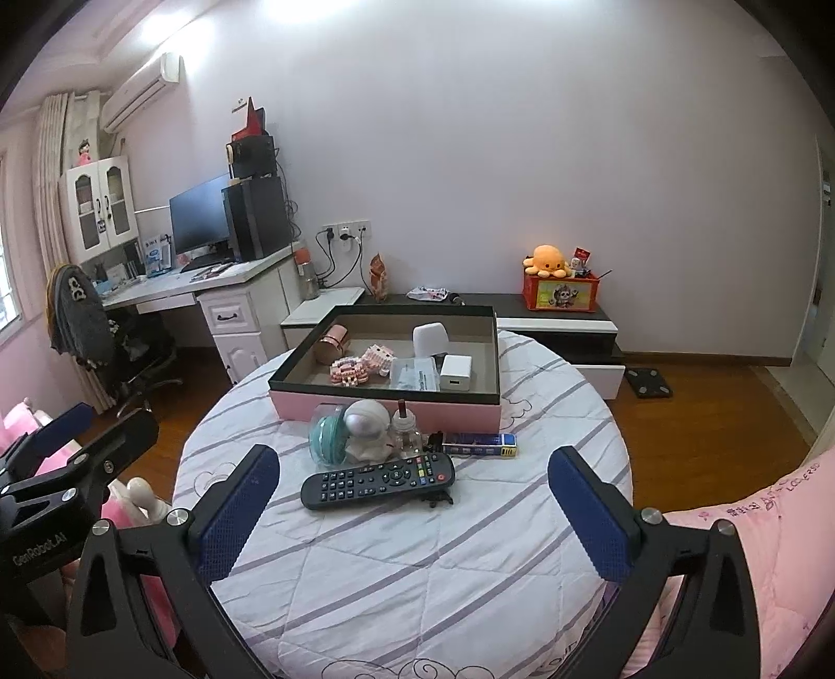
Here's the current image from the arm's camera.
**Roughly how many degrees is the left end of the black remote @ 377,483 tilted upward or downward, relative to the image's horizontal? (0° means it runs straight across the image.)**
10° down

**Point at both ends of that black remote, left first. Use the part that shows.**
300,494 and 454,467

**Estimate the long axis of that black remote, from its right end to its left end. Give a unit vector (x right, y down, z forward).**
(-0.98, 0.20, -0.08)

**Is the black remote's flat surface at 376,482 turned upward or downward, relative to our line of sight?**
up

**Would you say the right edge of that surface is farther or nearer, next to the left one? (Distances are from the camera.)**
nearer

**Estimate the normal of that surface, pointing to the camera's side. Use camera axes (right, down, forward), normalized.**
(-0.15, -0.89, -0.42)

